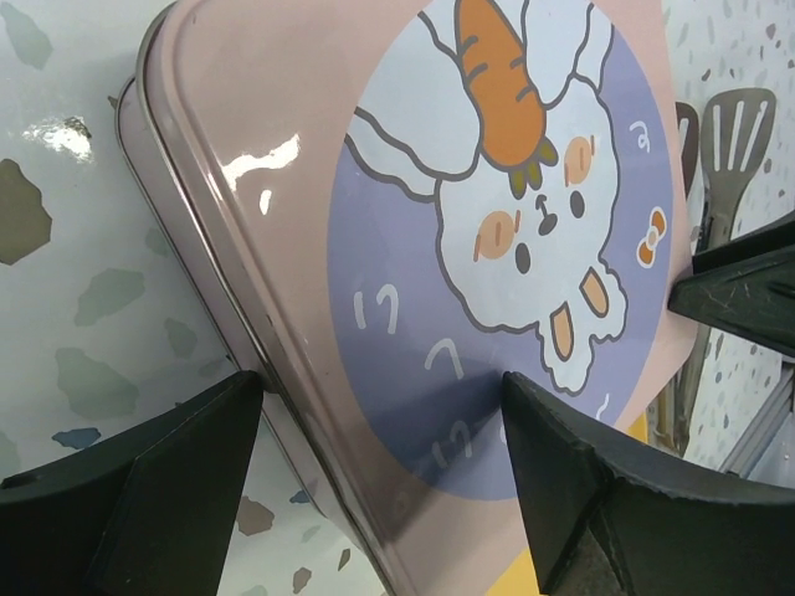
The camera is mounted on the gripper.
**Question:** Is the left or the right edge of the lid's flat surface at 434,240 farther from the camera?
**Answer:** the right edge

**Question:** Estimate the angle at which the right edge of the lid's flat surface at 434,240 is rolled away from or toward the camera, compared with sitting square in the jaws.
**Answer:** away from the camera by 36°

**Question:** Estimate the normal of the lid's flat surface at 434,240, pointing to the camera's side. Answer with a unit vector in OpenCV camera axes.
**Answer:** x=0.59, y=0.11, z=-0.80

